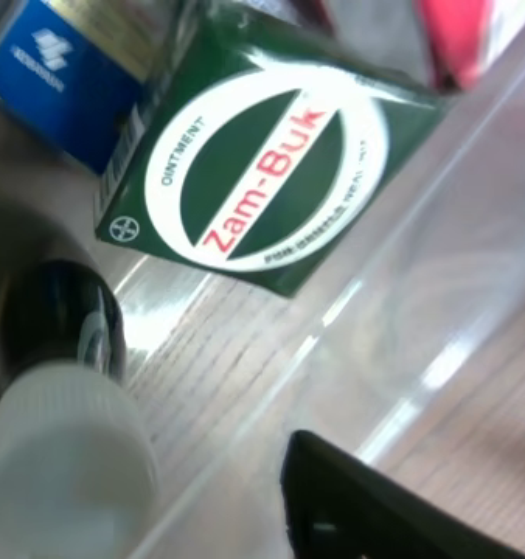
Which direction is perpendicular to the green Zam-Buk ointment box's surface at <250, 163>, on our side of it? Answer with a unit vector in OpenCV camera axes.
[0.22, 0.61, -0.76]
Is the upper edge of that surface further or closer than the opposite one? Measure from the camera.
Closer.
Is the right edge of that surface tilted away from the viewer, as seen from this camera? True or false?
True.
